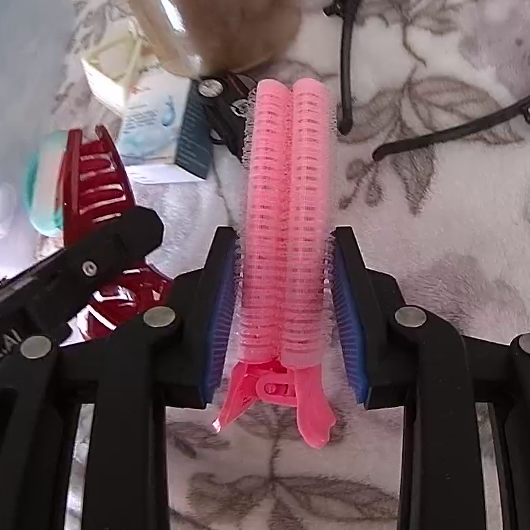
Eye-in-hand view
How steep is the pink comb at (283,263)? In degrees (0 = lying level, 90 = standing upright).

3 degrees

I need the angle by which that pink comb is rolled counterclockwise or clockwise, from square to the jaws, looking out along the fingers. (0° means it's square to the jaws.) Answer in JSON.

{"direction": "CW", "degrees": 4}

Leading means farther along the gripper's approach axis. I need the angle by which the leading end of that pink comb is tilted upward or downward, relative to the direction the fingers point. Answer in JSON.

{"direction": "up", "degrees": 55}

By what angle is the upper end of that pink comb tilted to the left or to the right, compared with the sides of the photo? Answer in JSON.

{"direction": "right", "degrees": 3}

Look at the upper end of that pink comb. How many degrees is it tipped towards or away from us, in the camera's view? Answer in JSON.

{"direction": "away", "degrees": 2}

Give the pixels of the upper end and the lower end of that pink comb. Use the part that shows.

(292,78) and (272,445)

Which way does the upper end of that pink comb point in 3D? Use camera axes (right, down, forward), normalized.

(0.06, -1.00, 0.02)

